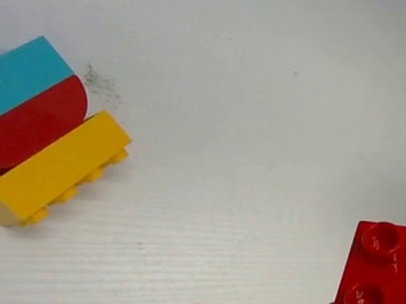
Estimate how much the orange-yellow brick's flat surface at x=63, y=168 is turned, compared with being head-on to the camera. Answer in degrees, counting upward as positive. 10
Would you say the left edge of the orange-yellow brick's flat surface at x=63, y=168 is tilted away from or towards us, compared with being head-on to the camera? towards
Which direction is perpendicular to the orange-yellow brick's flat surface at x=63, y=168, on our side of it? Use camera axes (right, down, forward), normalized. (0.50, -0.18, -0.85)
